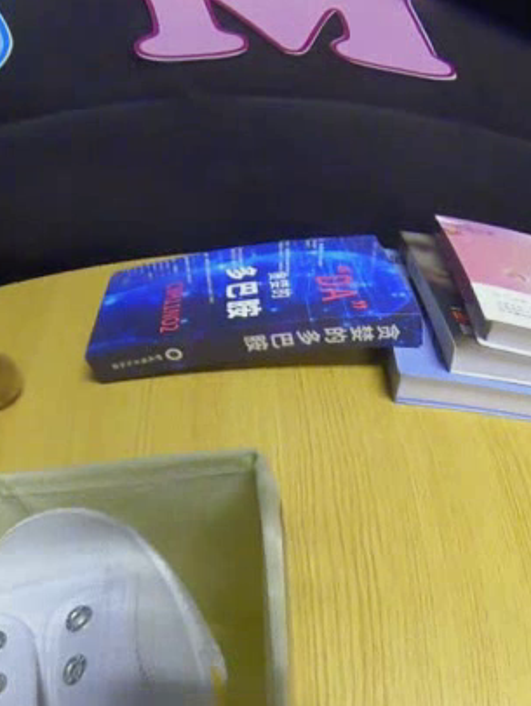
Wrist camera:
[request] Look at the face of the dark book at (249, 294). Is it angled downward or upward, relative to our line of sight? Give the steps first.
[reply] Normal (right, down, forward): x=-0.18, y=-0.76, z=-0.62
Result: Up.
